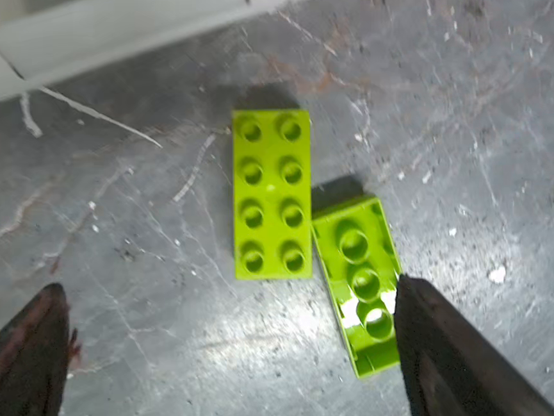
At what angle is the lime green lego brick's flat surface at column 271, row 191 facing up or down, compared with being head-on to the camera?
13 degrees down
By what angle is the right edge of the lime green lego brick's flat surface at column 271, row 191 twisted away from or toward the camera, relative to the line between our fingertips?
0 degrees
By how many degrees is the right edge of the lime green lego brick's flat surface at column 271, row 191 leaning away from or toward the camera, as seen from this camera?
5 degrees away
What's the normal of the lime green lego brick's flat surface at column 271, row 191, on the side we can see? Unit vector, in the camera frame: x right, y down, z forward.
x=0.10, y=0.25, z=-0.96
